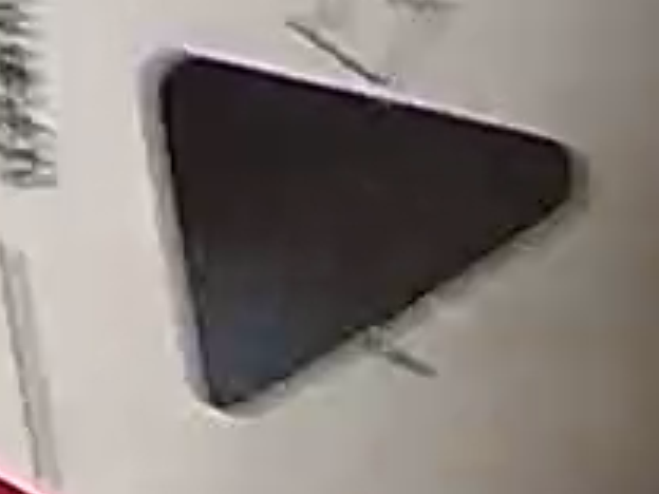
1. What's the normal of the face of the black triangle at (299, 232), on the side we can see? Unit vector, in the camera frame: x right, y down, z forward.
[0.12, 0.07, -0.99]
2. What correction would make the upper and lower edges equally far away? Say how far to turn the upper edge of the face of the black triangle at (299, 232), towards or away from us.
turn it 3° away from us
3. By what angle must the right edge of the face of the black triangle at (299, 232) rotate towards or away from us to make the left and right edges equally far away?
turn it 6° towards us
